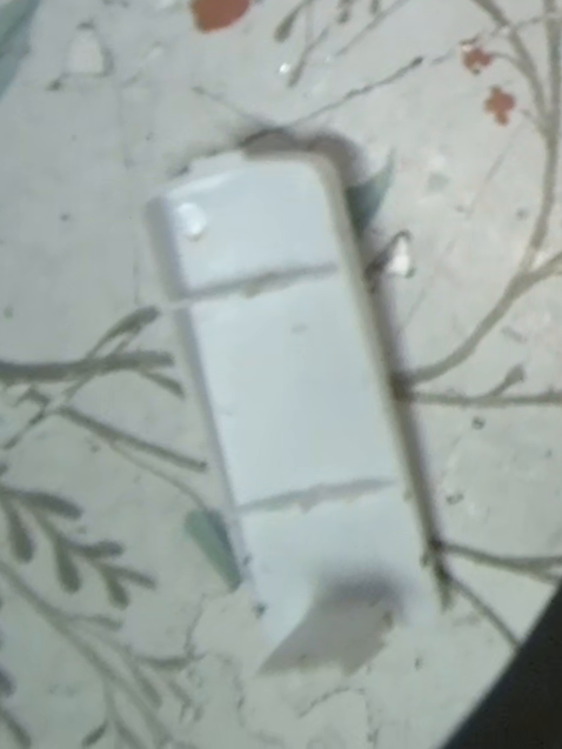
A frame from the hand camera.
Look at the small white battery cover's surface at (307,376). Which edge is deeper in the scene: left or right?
Left.

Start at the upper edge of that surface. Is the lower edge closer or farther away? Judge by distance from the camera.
Farther away.

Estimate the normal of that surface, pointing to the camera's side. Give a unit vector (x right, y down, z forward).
x=-0.51, y=0.49, z=-0.71

